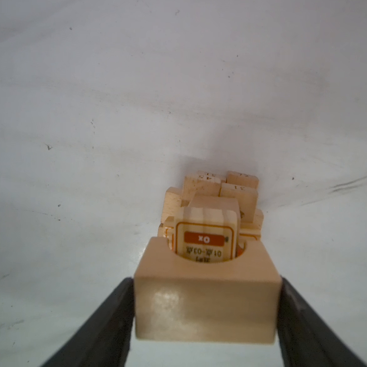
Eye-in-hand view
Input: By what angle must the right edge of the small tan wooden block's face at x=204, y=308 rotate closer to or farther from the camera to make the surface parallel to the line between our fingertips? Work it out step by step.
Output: Normal (right, down, forward): [-0.08, 0.17, -0.98]
Line between the fingertips: [1.00, 0.00, -0.08]
Result: 0 degrees.
